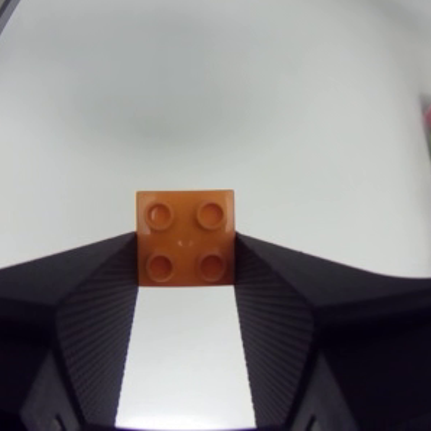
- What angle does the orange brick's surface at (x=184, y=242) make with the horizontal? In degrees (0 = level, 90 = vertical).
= 13°.
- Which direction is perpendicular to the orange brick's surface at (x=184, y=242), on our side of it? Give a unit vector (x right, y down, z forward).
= x=0.08, y=0.01, z=-1.00
